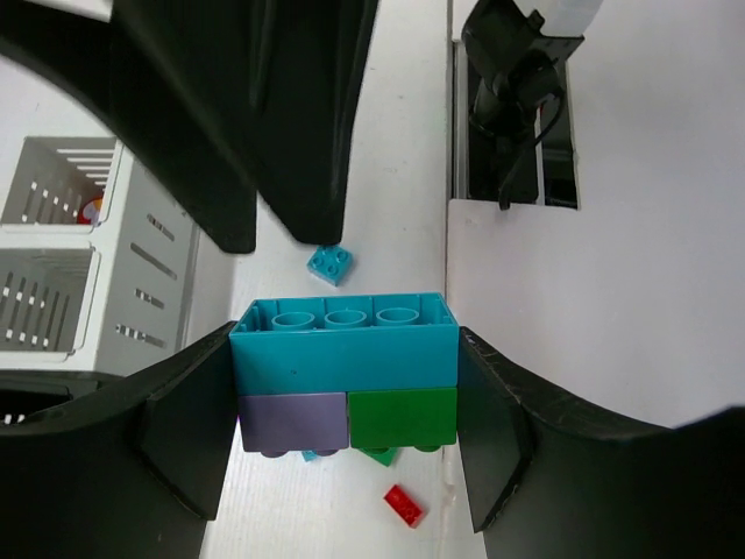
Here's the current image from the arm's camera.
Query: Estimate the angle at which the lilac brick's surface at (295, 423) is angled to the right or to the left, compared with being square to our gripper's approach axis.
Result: right by 1°
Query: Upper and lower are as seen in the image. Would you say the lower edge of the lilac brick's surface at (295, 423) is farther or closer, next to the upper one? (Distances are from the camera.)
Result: farther
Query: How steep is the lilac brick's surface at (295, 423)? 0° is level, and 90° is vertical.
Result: 37°
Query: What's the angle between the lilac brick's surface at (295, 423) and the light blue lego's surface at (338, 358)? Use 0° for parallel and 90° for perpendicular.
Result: 2°
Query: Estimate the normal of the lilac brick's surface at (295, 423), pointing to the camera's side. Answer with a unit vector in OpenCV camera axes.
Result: x=0.02, y=0.32, z=-0.95
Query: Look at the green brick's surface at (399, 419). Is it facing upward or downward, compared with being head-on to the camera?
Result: down
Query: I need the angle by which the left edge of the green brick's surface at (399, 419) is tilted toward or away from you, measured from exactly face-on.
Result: toward by 5°
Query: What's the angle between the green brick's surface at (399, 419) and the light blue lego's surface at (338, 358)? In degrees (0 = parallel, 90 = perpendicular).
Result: 1°
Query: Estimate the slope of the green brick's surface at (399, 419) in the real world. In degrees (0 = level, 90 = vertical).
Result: 36°
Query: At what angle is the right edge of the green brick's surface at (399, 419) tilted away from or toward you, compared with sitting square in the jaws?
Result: away by 1°
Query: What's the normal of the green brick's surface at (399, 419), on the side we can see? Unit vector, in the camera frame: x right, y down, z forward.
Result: x=0.03, y=0.31, z=-0.95
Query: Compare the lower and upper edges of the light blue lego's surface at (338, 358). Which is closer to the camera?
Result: upper
